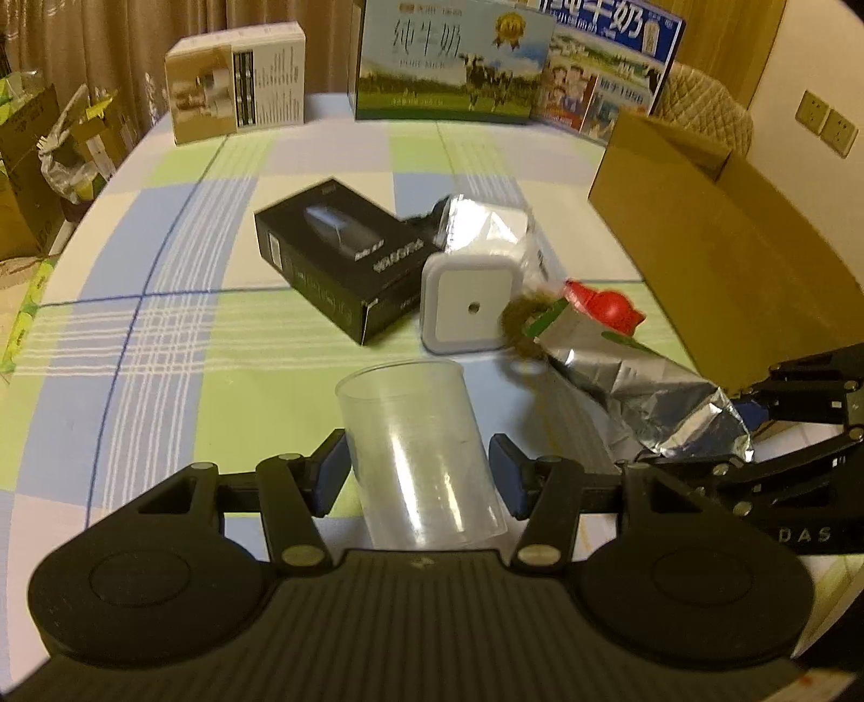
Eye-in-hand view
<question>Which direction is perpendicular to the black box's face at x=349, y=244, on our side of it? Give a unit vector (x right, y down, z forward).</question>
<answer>[0.10, -0.52, -0.85]</answer>
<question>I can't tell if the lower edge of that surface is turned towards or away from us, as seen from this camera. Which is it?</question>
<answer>Towards</answer>
